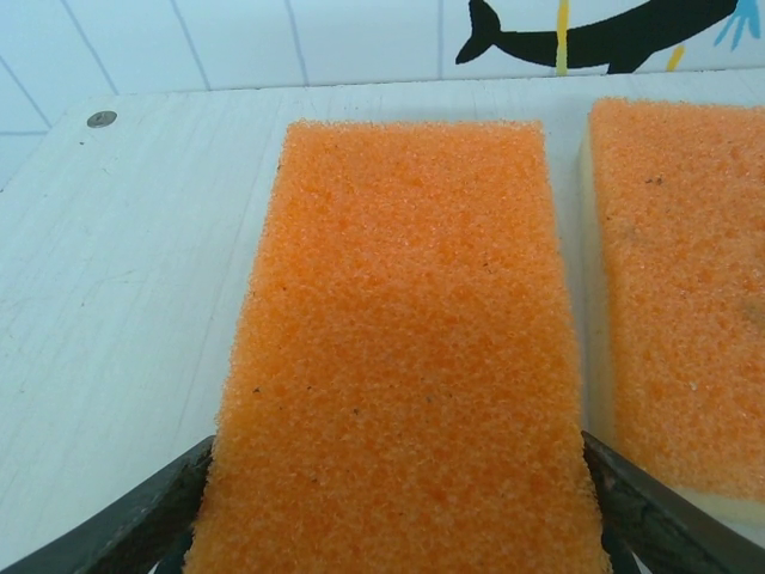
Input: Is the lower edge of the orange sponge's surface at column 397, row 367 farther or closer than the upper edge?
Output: closer
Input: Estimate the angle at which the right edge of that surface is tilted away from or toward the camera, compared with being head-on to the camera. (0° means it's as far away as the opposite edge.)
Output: 1° toward
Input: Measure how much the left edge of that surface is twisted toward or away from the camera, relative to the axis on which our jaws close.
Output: 1° away
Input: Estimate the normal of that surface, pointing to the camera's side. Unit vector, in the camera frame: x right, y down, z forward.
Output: (-0.04, -0.56, -0.83)
